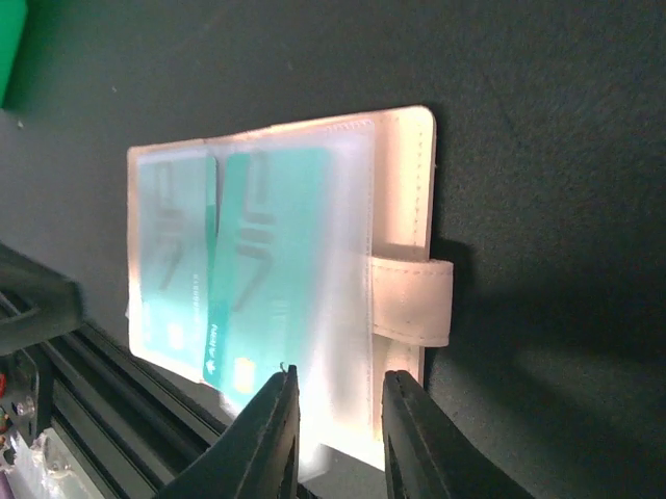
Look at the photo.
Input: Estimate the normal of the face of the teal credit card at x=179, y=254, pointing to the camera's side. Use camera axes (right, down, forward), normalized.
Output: x=-0.62, y=0.03, z=-0.78
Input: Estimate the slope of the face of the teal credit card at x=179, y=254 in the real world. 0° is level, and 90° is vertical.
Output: 1 deg.
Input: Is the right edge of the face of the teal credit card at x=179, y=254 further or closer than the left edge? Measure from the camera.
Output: Closer.
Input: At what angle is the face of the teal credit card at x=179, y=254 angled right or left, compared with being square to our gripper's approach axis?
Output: 40 deg left.
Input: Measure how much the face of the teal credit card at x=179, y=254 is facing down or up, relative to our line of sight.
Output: 4 deg down.
